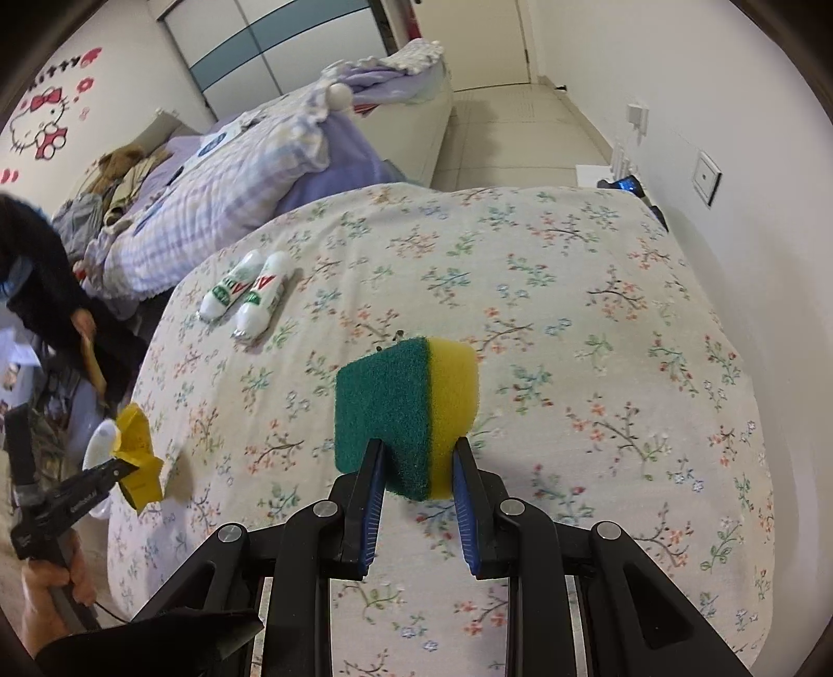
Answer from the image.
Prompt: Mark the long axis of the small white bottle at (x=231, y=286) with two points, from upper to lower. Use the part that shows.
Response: (x=262, y=254) and (x=201, y=320)

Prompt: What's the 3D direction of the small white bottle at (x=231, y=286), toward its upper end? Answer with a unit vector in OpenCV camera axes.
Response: x=0.72, y=-0.68, z=0.13

